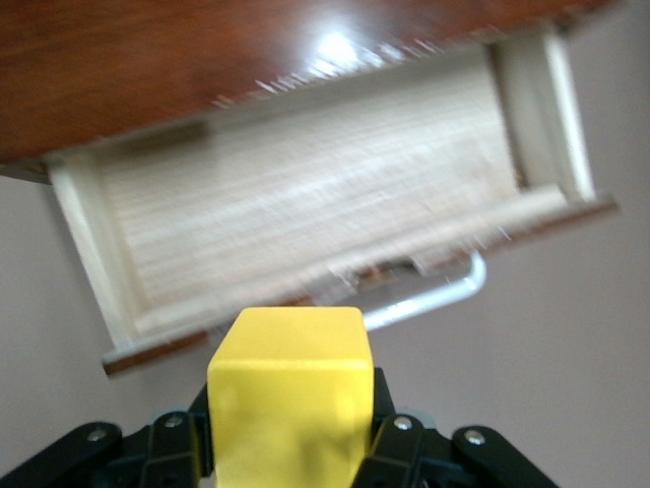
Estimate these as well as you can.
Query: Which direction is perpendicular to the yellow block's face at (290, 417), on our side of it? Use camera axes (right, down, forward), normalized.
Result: (-0.02, 0.14, -0.99)
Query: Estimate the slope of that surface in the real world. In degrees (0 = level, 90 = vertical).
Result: 11 degrees
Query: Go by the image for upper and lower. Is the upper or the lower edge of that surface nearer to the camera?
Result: The upper edge
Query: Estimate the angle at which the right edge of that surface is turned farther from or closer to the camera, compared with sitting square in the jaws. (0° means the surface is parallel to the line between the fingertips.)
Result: 1 degree closer to the camera
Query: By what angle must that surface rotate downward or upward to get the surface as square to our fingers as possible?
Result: Turn it 1 degree upward
